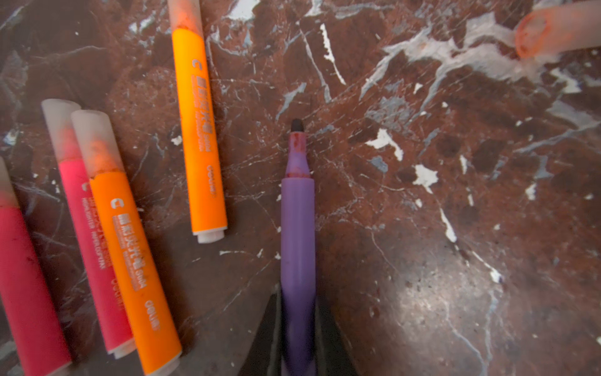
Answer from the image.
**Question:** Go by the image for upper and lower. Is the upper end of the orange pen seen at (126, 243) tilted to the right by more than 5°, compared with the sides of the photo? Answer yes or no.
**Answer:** No.

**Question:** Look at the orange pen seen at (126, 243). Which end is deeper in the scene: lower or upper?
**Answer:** The upper end.

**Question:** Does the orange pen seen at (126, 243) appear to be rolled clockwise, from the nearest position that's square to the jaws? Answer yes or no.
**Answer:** No.

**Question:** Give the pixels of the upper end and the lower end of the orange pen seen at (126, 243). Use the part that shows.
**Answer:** (86, 110) and (166, 375)

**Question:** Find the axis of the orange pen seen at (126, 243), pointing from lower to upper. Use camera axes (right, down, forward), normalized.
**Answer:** x=-0.41, y=-0.90, z=0.13

